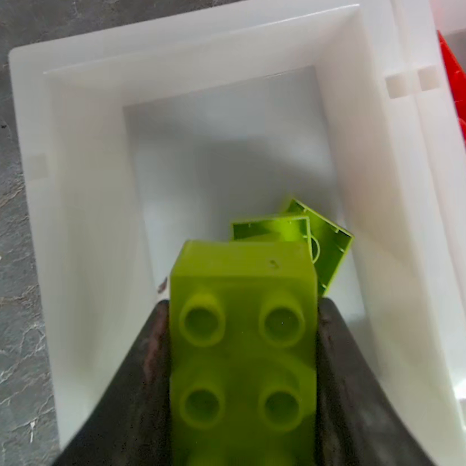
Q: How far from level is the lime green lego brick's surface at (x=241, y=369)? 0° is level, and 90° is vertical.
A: 4 degrees.
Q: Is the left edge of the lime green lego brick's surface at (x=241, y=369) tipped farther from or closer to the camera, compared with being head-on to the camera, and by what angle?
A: 4 degrees farther.
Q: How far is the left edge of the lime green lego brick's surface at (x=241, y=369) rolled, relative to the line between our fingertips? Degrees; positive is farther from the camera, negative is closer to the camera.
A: 4
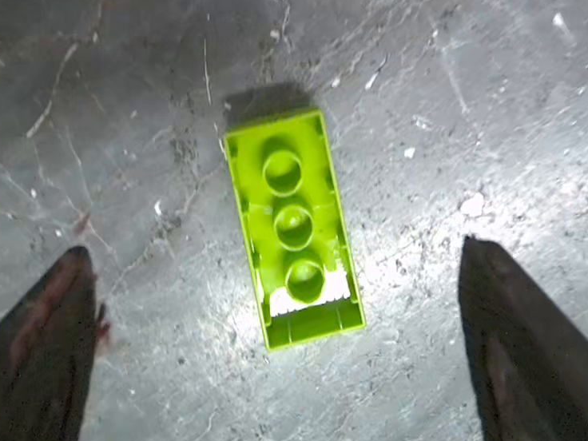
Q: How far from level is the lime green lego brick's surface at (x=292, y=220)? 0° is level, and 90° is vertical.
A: 1 degree.
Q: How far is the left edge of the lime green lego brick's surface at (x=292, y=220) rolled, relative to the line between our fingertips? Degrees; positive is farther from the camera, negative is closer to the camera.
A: -1
